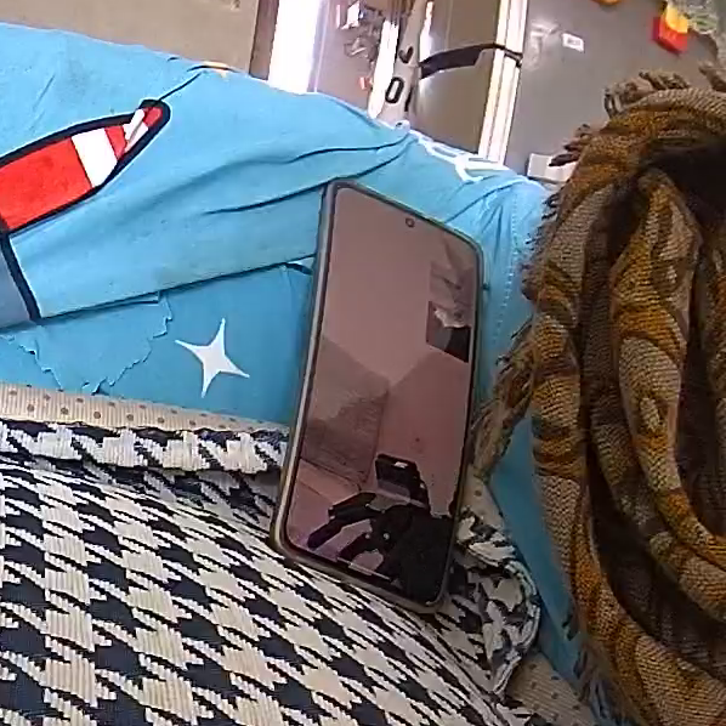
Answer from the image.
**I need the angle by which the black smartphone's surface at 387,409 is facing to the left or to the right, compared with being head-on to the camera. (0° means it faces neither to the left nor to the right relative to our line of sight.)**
Right by 27 deg

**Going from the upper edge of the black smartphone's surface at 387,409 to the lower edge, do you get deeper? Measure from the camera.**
No

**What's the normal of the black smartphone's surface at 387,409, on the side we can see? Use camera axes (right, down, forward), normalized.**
(0.42, -0.30, -0.86)

